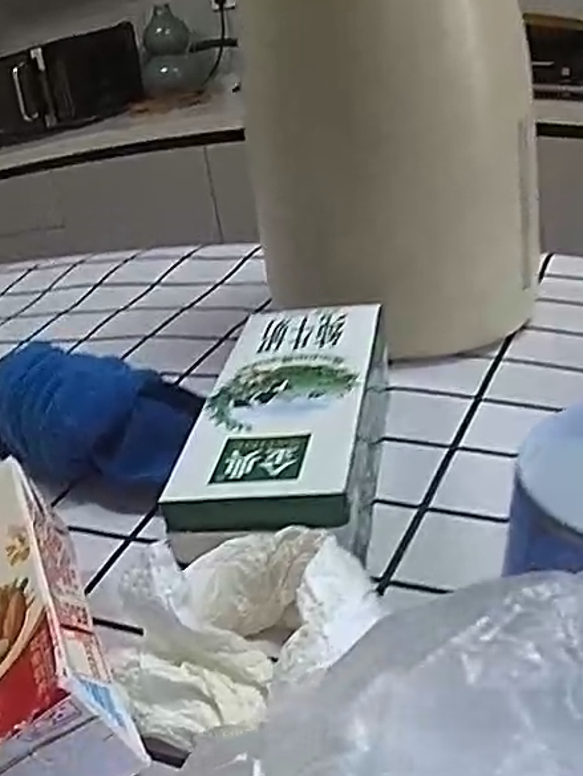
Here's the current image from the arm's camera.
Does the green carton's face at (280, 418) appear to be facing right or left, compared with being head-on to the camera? left
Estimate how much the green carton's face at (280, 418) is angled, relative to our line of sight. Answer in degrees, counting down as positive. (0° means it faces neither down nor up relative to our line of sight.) -60
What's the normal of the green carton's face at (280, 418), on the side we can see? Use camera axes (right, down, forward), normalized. (-0.15, -0.87, -0.47)
